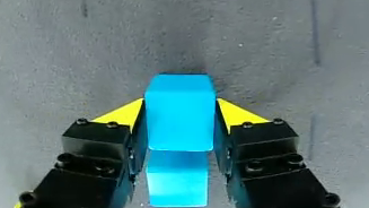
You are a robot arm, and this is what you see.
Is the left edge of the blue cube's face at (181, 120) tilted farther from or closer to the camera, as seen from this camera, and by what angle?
2° farther from the camera
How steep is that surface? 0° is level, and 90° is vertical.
1°
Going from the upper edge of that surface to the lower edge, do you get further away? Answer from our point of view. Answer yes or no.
yes
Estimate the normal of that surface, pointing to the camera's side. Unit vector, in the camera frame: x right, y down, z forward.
x=-0.02, y=0.34, z=-0.94
